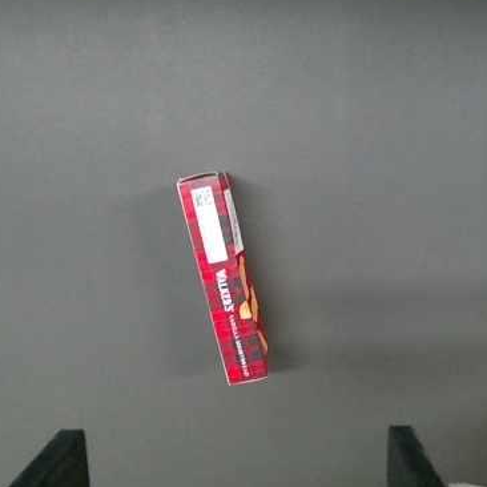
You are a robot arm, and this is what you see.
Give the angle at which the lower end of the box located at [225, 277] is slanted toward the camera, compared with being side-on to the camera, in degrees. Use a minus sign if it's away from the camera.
-7
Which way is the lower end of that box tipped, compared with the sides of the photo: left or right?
Right.
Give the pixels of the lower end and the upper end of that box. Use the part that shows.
[251, 381] and [199, 174]
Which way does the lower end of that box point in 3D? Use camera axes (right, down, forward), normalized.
x=0.24, y=0.97, z=0.06
